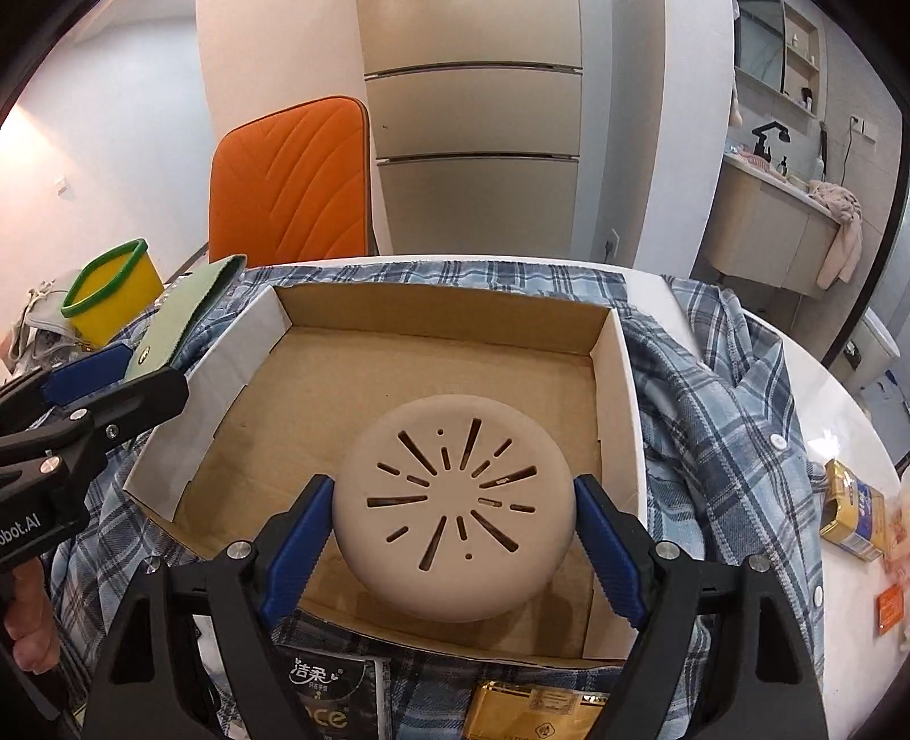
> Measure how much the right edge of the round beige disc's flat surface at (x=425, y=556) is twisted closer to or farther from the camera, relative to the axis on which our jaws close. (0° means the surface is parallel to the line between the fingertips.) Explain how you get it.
Normal (right, down, forward): (-0.03, -0.68, -0.74)
Line between the fingertips: (1.00, 0.00, 0.01)
Result: 2° closer to the camera
